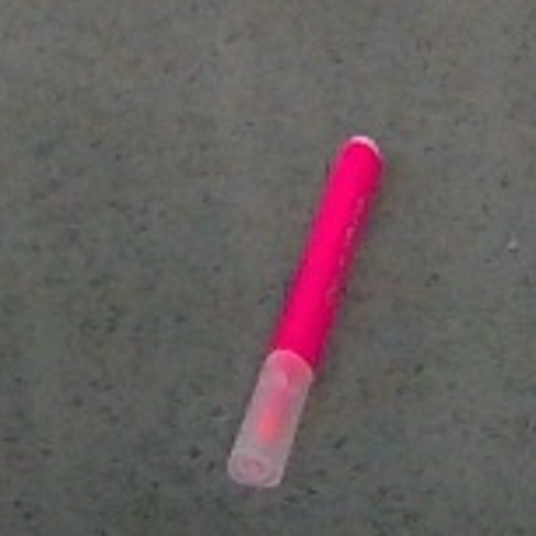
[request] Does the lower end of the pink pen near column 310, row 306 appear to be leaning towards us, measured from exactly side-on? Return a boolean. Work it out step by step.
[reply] Ends: lower column 249, row 486; upper column 368, row 139
Axis, upper to lower (right, down, forward): [-0.28, 0.71, -0.65]
Result: true
